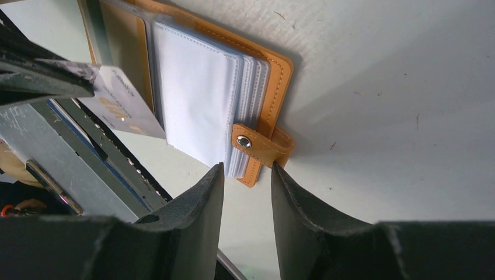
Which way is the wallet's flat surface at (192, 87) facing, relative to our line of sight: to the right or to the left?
to the left
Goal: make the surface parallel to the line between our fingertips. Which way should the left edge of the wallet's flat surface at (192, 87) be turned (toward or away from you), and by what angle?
turn it toward me by 32°
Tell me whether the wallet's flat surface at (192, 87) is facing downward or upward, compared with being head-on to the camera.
downward
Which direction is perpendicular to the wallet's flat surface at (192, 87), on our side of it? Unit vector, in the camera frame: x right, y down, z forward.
[-0.53, 0.53, -0.67]
